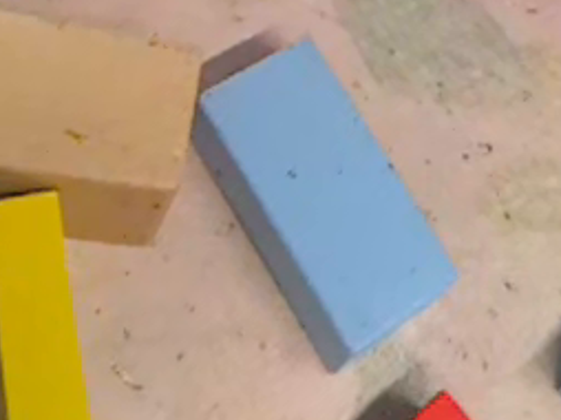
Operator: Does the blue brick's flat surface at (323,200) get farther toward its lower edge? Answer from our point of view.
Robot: No
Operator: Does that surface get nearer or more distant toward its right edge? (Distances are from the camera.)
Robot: More distant
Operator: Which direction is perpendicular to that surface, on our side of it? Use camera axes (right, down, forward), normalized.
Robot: [0.22, -0.34, -0.91]
